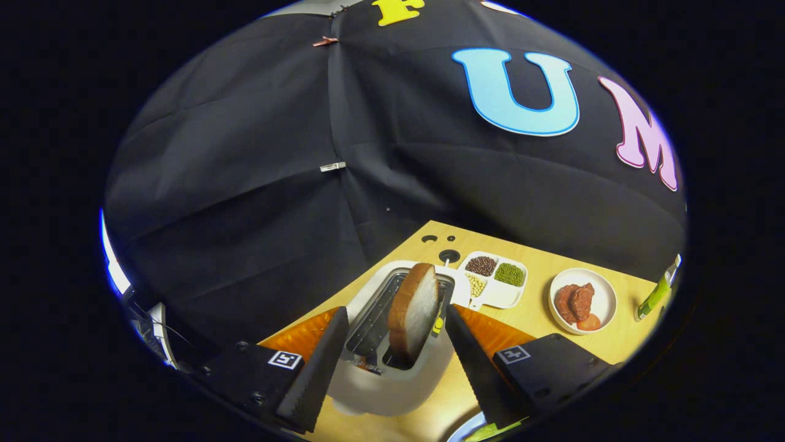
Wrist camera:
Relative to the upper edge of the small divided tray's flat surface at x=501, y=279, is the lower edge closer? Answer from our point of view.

Yes.

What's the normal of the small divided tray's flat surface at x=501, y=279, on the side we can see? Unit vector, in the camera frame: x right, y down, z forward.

(-0.12, -0.87, -0.47)

